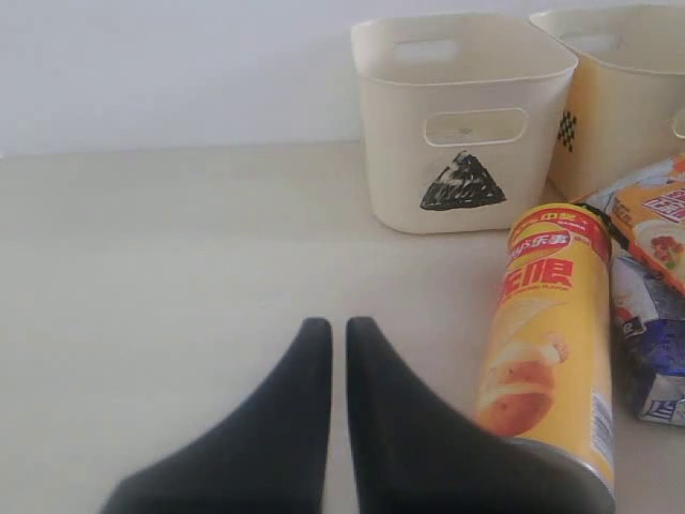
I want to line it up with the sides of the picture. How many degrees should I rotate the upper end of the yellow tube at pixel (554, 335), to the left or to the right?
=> Turn it left by 6°
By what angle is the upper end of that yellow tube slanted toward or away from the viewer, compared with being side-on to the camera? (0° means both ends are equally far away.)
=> Away by 49°
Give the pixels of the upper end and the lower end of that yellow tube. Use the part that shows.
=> (568, 204) and (539, 476)
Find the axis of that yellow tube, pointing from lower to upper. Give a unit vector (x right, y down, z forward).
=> [0.37, -0.59, 0.72]
